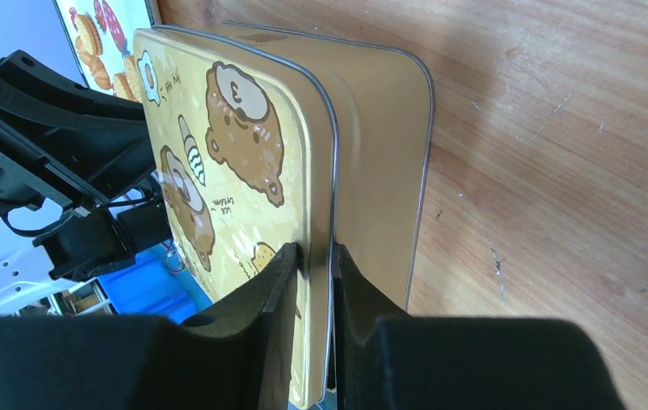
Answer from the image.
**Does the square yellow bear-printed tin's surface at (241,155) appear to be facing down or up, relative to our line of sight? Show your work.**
Normal (right, down, forward): [-0.74, 0.32, -0.59]
Result: down

